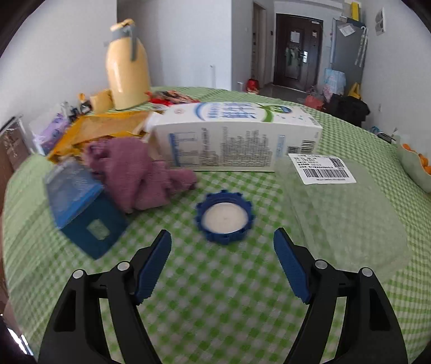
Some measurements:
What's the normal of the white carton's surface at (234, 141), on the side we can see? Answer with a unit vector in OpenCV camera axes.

[-0.06, 0.66, -0.74]

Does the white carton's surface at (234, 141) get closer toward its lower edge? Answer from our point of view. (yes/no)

no

